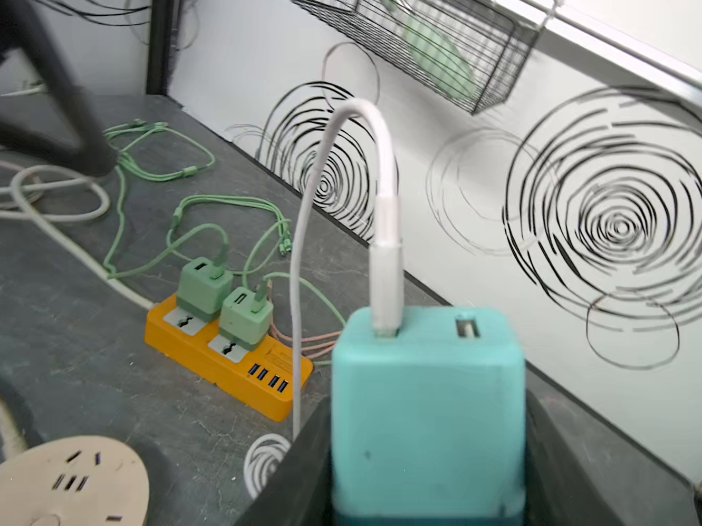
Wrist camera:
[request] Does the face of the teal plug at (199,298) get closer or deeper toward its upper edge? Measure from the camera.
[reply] Closer
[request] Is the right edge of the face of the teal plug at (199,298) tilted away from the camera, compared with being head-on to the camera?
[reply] No
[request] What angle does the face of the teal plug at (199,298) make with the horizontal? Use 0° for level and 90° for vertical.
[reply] 87 degrees
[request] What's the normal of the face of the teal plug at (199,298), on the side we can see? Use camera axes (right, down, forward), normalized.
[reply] [-0.39, 0.44, -0.81]
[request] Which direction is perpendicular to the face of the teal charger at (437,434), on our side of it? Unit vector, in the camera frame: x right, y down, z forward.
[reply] [-0.22, 0.13, -0.97]
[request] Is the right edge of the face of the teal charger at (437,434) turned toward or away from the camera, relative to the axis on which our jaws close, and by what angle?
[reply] Toward by 2 degrees
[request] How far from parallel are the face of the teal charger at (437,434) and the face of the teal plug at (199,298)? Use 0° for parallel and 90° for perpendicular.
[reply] 22 degrees
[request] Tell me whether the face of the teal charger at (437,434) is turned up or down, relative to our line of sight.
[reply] Down
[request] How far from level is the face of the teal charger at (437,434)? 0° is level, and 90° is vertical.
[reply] 65 degrees
